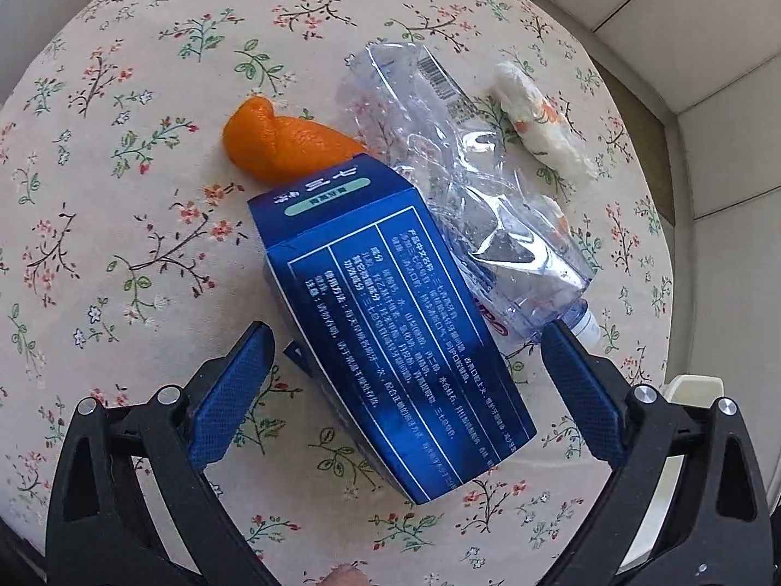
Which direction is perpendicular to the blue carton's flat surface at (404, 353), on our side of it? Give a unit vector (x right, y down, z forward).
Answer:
[0.26, -0.04, -0.96]
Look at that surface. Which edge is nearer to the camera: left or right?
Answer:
the left edge
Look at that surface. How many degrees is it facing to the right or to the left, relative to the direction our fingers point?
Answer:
to the right by 20°
